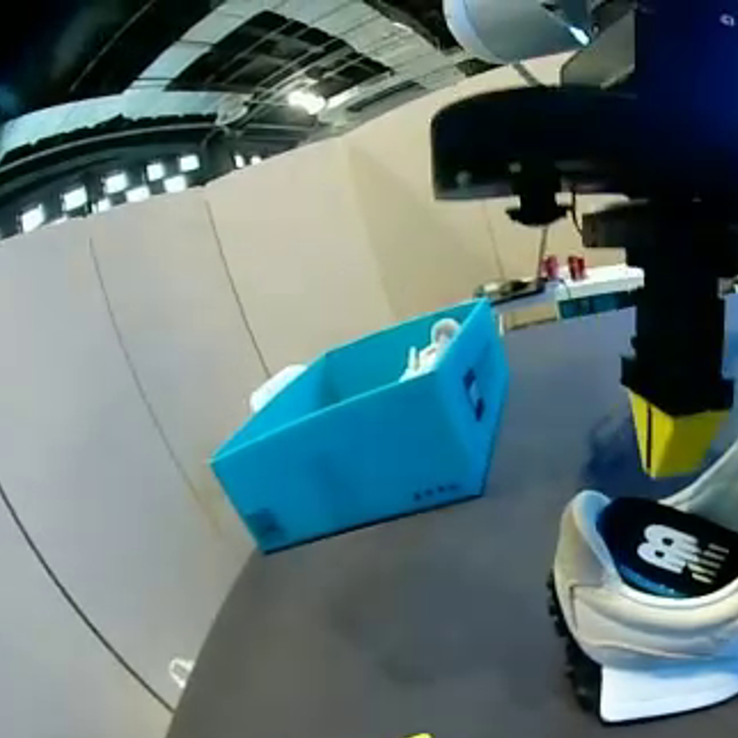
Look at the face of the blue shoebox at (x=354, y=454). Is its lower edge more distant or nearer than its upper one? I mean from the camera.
more distant
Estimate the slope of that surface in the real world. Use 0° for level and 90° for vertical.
89 deg
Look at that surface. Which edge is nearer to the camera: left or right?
the right edge
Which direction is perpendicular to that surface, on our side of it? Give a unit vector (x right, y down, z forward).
x=-0.30, y=0.34, z=-0.89
